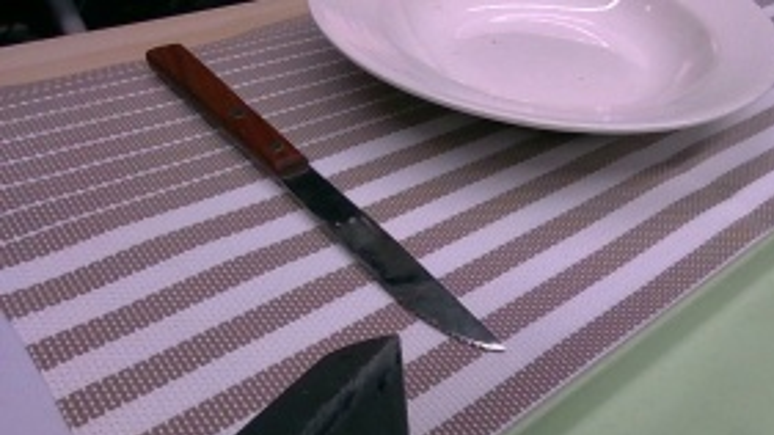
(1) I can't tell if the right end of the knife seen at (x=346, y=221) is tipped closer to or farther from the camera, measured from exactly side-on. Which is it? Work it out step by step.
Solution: Ends: right (x=491, y=359); left (x=158, y=44)
Axis, left to right (right, down, forward): [0.58, 0.54, -0.62]
Result: Closer to the camera.
